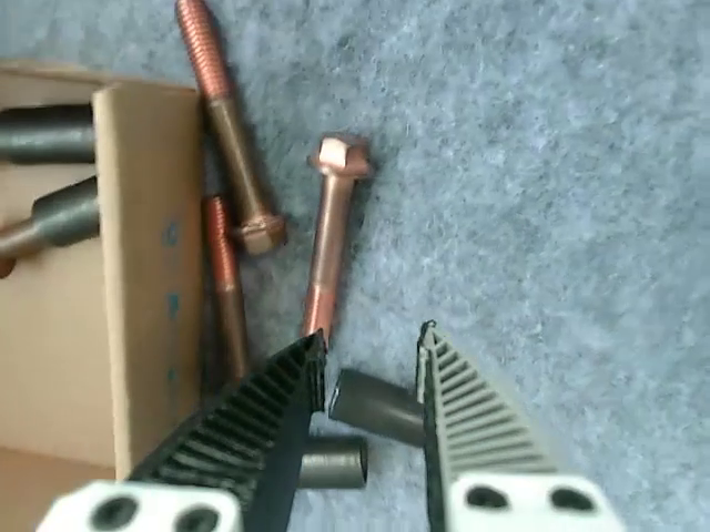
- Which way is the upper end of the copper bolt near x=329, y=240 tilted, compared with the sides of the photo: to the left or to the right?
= To the right.
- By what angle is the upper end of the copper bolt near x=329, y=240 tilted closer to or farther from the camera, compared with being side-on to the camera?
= 24 degrees closer to the camera.
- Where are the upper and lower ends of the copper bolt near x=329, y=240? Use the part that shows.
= x=344, y=135 and x=314, y=343
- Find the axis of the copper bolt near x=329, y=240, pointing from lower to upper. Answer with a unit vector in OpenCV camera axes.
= x=0.15, y=-0.89, z=-0.43
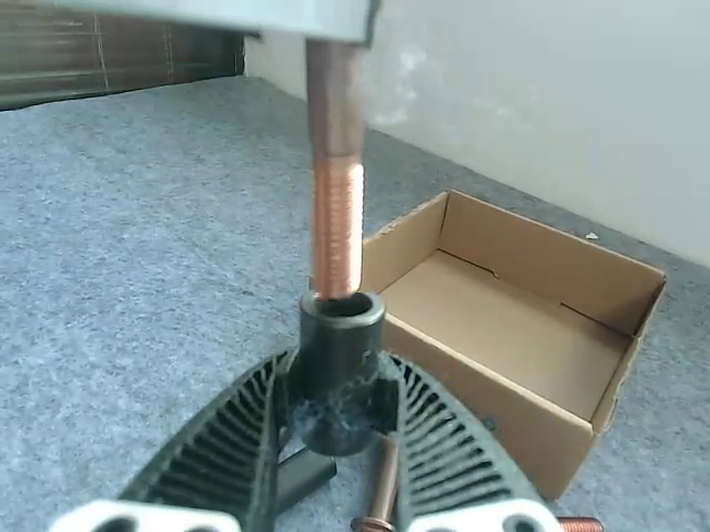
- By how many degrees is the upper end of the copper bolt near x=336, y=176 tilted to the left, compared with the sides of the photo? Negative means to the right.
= 0
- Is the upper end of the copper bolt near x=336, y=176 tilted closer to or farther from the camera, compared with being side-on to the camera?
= Closer to the camera.
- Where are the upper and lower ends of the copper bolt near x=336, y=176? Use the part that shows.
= x=336, y=41 and x=336, y=298
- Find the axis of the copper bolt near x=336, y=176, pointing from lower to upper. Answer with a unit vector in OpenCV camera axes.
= x=0.02, y=-0.83, z=-0.56
